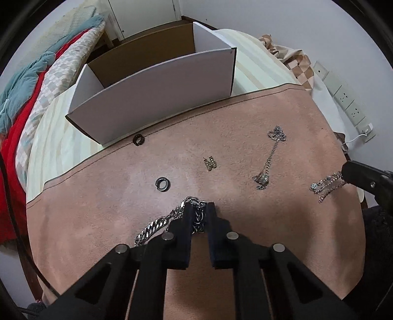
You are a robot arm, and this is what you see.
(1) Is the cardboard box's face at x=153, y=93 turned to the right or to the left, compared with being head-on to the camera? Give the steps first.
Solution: Normal (right, down, forward): (0.34, 0.85, -0.39)
Result: right
